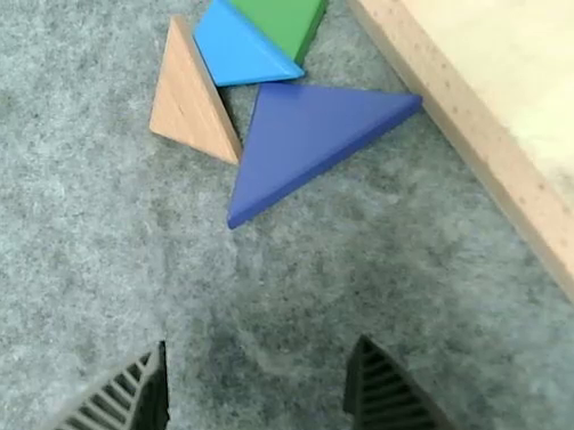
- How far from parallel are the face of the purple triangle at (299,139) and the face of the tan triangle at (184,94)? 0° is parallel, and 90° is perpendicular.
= 10 deg
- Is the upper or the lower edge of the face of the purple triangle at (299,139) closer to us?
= lower
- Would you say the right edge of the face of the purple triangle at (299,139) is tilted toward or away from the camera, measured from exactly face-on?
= toward
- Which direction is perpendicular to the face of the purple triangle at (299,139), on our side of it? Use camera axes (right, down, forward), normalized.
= (-0.14, -0.39, -0.91)
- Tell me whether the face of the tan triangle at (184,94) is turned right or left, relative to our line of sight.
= left
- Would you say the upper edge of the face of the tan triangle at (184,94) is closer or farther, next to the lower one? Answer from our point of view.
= farther
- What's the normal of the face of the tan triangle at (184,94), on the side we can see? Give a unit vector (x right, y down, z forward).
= (-0.21, -0.24, -0.95)
